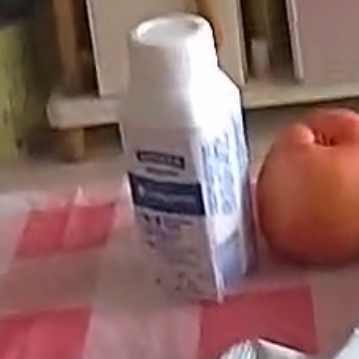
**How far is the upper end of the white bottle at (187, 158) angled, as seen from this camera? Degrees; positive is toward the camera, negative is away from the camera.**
22

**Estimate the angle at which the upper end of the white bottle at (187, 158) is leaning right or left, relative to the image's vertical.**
8° left

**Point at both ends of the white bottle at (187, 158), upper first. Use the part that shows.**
(168, 15) and (208, 300)

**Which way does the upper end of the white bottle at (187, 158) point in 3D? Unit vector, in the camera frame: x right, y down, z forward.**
(-0.13, -0.91, -0.39)

